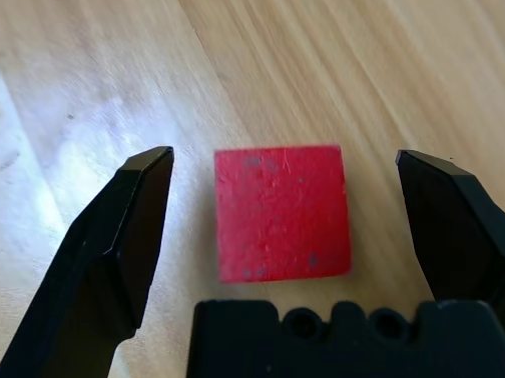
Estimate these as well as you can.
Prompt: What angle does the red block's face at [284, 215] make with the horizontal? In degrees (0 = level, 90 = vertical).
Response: 1°

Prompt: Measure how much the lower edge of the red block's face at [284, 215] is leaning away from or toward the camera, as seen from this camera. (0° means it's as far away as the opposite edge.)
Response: Toward by 2°

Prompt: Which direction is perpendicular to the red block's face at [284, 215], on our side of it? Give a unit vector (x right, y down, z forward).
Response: x=0.04, y=-0.11, z=-0.99

